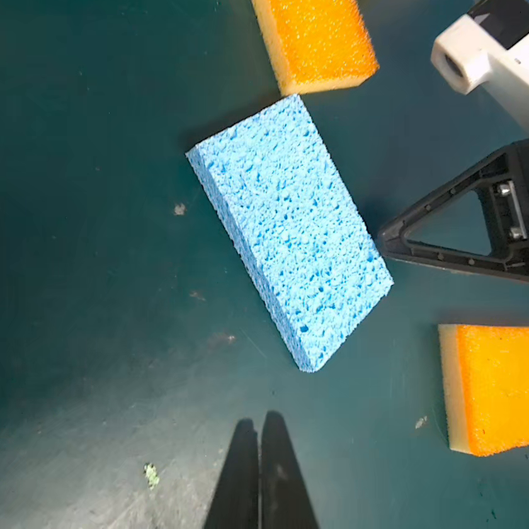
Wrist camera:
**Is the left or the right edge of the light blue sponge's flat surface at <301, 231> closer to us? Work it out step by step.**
Normal (right, down, forward): [0.50, -0.08, -0.86]
Result: Left.

